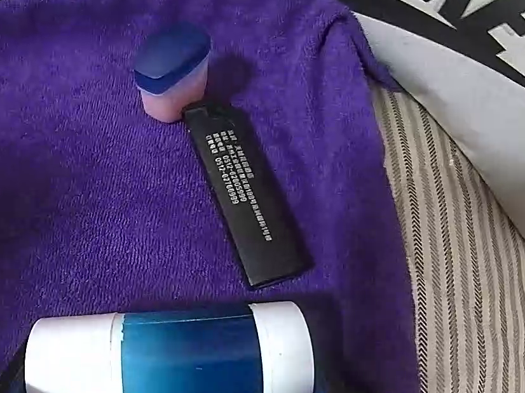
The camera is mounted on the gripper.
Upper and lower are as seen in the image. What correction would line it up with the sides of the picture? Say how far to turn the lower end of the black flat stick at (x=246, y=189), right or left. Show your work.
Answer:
Ends: lower (x=283, y=281); upper (x=205, y=98)
Result: Turn it left by 23 degrees
